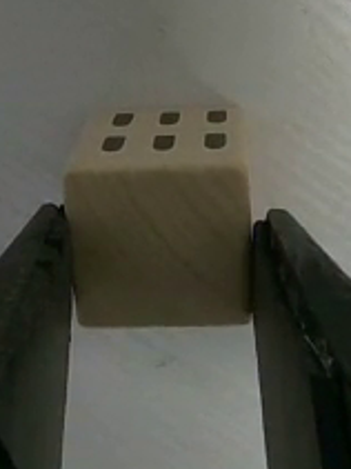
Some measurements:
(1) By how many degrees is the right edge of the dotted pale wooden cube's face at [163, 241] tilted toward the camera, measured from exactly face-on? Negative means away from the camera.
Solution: 6
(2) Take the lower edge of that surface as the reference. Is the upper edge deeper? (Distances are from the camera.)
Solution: no
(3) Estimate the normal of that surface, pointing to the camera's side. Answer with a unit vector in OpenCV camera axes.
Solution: x=-0.08, y=0.43, z=-0.90
